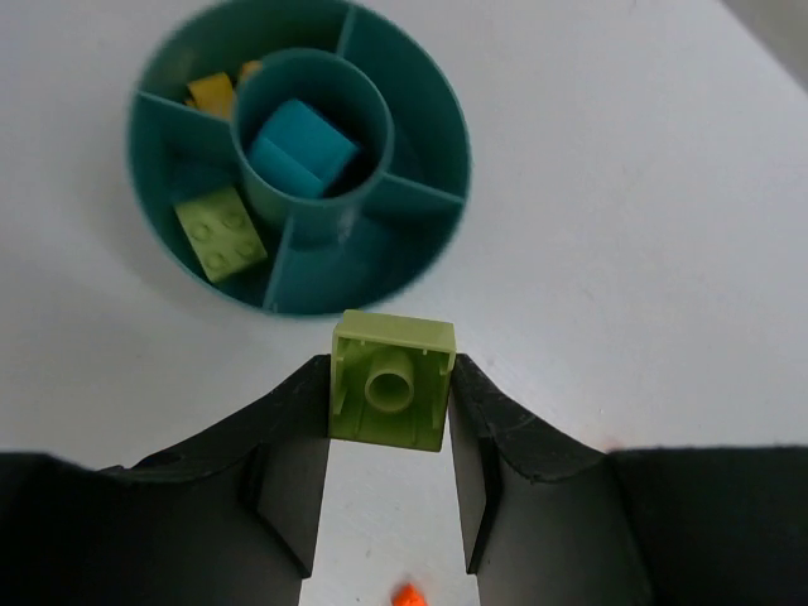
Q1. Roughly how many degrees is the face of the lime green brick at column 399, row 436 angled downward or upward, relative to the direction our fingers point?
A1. upward by 38°

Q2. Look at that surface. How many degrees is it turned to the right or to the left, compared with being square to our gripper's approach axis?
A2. to the right by 2°

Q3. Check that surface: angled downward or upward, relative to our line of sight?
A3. downward

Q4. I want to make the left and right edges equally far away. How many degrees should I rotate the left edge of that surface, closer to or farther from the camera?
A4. turn it farther from the camera by 1°

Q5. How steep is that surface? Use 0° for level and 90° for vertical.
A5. 21°

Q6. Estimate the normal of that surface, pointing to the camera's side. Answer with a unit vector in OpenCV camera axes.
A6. (0.02, 0.20, -0.98)

